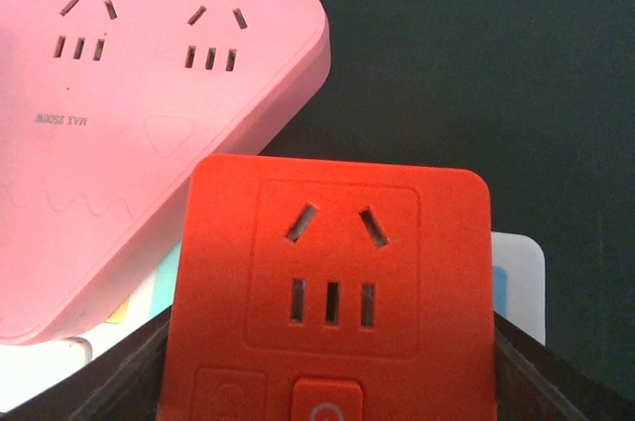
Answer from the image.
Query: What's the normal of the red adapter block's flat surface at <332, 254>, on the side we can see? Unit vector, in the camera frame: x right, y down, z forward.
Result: (0.02, -0.15, -0.99)
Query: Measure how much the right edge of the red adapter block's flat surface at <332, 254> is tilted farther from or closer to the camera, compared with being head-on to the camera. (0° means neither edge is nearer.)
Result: 3 degrees farther from the camera
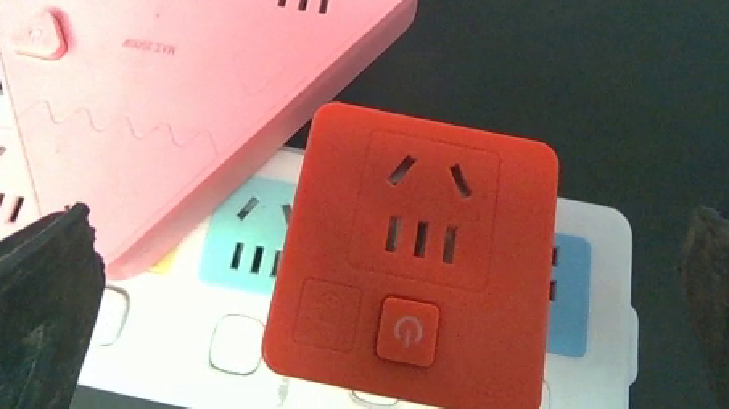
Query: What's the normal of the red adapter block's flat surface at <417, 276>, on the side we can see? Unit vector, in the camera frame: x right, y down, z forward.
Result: (0.03, -0.13, -0.99)
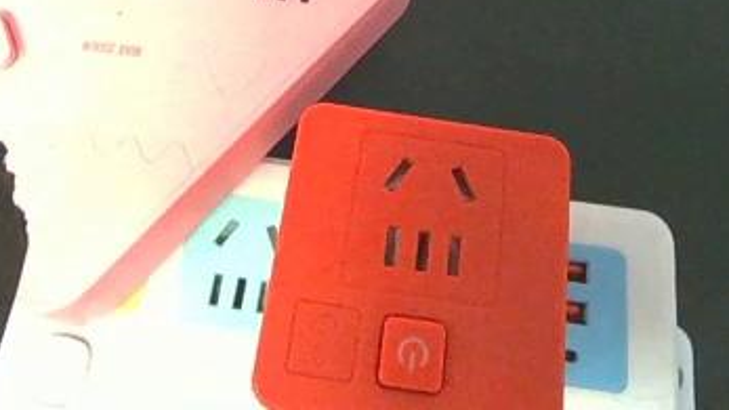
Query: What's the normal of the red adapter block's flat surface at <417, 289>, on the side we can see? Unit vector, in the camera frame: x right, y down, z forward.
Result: (0.02, -0.18, -0.98)
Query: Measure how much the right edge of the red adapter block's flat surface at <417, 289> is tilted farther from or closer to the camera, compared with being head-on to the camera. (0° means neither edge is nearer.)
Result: 4 degrees farther from the camera
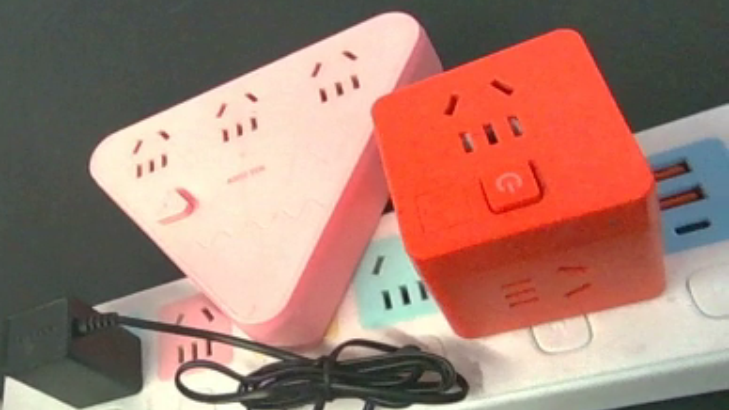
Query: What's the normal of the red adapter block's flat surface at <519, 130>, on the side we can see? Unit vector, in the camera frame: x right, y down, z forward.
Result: (-0.33, -0.43, -0.84)
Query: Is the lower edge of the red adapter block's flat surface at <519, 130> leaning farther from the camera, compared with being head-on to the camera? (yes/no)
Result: no
